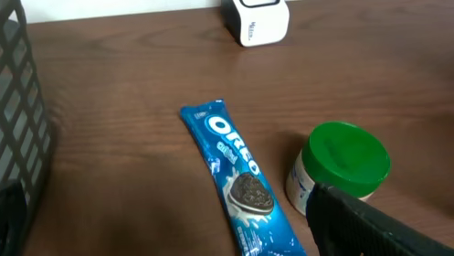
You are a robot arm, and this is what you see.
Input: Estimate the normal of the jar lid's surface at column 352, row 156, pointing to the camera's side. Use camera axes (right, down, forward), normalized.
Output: x=0.11, y=-0.62, z=-0.78
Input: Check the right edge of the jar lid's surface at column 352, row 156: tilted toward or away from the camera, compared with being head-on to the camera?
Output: Away.
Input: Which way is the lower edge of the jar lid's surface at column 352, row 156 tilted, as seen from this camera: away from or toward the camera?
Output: Toward.
